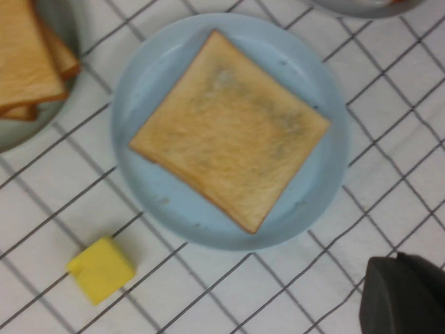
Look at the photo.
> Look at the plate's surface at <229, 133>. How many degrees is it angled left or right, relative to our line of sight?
right by 10 degrees
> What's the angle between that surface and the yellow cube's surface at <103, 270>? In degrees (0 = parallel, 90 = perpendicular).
1 degree
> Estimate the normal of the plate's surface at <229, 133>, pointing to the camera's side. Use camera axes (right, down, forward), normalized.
x=0.16, y=-0.05, z=-0.99
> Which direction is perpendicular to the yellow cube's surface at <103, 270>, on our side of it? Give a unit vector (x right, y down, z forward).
x=0.16, y=-0.06, z=-0.98
